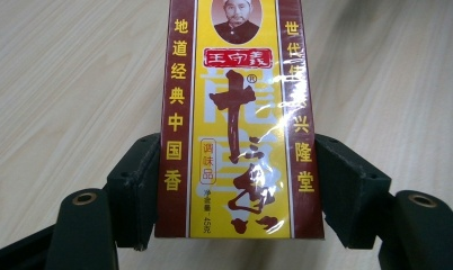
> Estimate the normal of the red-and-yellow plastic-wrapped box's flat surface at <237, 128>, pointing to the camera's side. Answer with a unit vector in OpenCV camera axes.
[0.05, -0.26, -0.96]
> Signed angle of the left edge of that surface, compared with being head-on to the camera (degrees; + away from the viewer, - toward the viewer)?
-5
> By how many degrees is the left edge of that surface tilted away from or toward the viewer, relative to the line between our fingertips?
0 degrees
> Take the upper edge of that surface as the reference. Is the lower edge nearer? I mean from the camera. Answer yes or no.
yes
